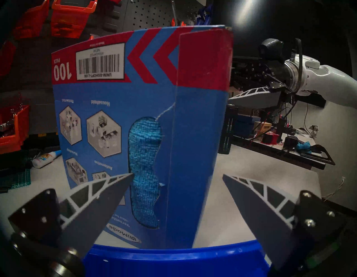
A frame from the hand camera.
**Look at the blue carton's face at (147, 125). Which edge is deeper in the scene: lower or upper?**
Lower

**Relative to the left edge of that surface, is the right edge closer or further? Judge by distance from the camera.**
Closer

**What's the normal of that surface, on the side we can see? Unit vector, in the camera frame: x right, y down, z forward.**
(-0.33, 0.27, -0.90)

